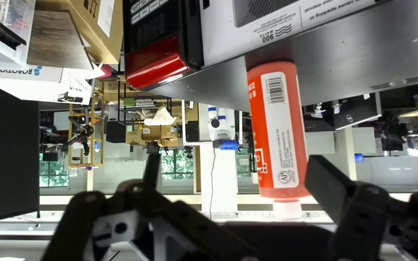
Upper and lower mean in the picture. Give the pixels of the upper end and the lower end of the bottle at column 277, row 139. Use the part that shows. column 269, row 63 and column 284, row 219
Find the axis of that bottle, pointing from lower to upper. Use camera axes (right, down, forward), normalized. x=-0.06, y=-0.99, z=0.15
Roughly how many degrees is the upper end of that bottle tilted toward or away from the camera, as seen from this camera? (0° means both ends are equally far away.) Away by 6°
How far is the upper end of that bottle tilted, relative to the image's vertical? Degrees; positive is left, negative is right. 6
